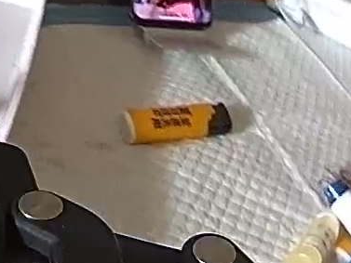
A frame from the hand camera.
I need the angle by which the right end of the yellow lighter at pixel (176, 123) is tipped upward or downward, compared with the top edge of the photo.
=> Up by 5 degrees.
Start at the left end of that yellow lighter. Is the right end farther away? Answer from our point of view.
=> Yes.
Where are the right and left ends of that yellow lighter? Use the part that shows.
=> (231, 117) and (122, 127)
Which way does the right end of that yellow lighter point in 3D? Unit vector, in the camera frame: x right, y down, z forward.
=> x=0.83, y=-0.05, z=0.55
